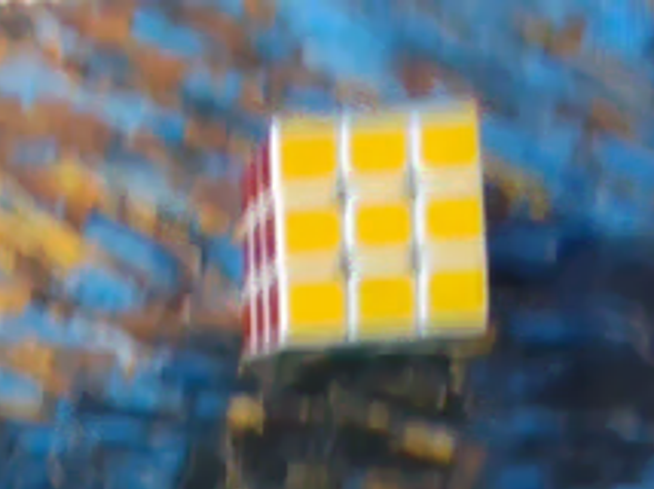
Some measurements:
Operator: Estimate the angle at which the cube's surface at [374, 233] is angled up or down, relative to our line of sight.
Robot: 10° up
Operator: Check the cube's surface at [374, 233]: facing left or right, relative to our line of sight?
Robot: right
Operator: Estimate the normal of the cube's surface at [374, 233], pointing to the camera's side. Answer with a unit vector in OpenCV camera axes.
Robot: x=0.21, y=-0.16, z=-0.96
